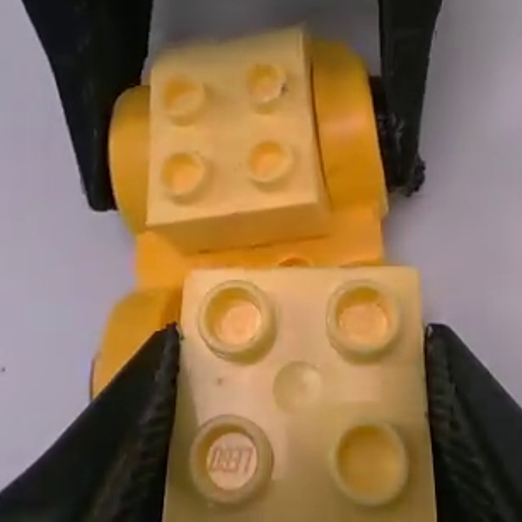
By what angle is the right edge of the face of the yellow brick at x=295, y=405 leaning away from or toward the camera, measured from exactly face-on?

7 degrees toward.

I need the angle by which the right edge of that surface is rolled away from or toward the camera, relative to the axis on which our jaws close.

6 degrees toward.

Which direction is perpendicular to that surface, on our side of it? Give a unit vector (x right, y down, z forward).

(-0.17, -0.26, -0.95)

